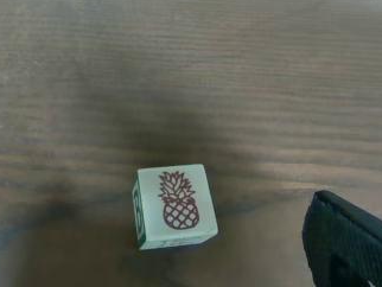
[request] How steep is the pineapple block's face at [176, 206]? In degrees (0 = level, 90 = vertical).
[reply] 2 degrees
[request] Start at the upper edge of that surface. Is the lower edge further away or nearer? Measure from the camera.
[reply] nearer
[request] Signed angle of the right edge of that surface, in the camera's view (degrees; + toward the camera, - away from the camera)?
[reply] -11
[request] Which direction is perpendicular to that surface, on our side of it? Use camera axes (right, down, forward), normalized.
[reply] (0.22, -0.35, -0.91)
